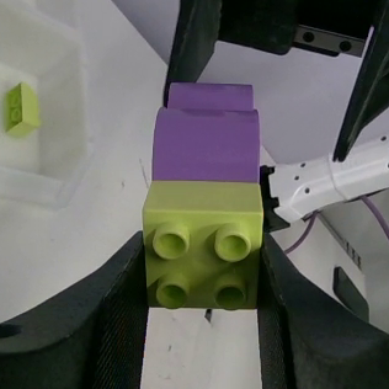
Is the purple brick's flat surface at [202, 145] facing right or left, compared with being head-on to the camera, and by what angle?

1° left

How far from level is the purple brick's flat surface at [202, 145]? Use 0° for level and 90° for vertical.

52°

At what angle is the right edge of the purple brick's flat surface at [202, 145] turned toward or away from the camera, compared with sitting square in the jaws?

2° away from the camera

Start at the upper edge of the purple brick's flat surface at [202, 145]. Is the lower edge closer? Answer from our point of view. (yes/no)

yes

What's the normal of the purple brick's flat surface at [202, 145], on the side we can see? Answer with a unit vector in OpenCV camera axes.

(-0.03, -0.25, -0.97)

